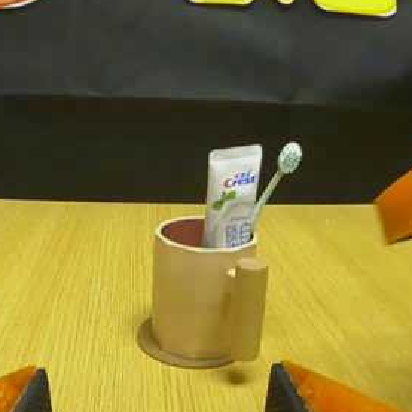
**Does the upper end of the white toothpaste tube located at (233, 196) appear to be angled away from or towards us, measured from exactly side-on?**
Towards

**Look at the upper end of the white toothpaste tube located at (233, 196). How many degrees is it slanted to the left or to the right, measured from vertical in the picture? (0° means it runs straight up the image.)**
7 degrees right

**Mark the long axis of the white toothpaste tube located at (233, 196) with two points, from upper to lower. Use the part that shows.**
(239, 143) and (226, 249)

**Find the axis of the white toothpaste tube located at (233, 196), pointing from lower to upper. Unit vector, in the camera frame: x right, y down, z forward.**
[0.09, -0.95, -0.30]

